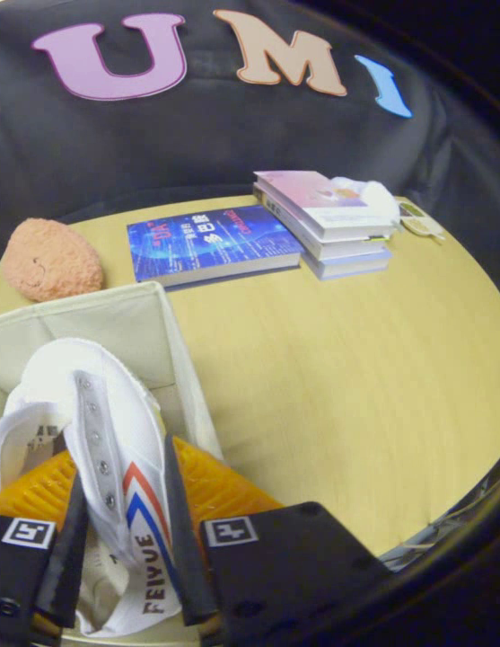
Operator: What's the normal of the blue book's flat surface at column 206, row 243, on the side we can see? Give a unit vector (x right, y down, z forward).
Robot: (0.12, -0.59, -0.80)
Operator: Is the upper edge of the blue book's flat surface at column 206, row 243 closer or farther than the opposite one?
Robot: farther
